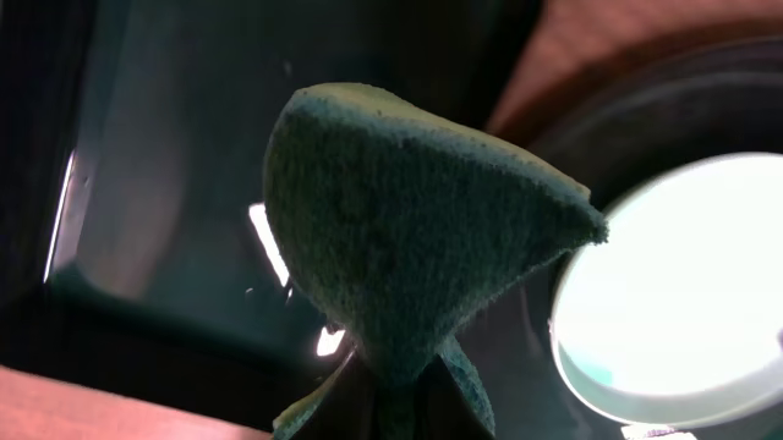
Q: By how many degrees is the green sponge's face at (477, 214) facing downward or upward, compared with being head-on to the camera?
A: downward by 19 degrees
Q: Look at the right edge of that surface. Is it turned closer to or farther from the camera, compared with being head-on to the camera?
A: farther from the camera
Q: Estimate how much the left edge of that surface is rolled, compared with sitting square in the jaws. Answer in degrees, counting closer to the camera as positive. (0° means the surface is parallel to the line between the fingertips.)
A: 5
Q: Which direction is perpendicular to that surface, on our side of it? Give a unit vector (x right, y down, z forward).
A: [0.07, 0.32, -0.94]
